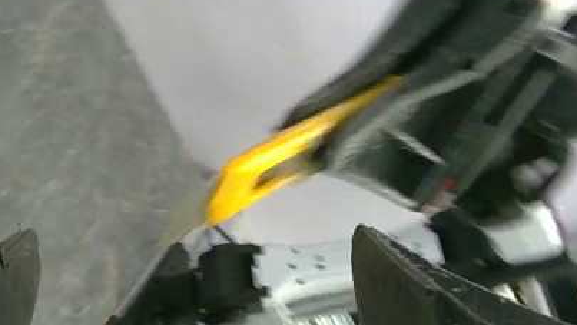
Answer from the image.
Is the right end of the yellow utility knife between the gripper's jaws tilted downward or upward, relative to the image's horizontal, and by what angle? up by 36 degrees
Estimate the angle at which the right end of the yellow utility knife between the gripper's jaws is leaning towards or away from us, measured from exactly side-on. away by 40 degrees
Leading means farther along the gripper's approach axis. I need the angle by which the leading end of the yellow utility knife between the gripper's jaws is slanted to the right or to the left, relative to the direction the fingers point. right by 46 degrees
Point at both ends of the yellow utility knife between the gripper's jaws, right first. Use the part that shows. (394, 74) and (164, 244)
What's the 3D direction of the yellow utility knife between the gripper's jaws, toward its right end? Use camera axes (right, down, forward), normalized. x=0.63, y=-0.48, z=0.62
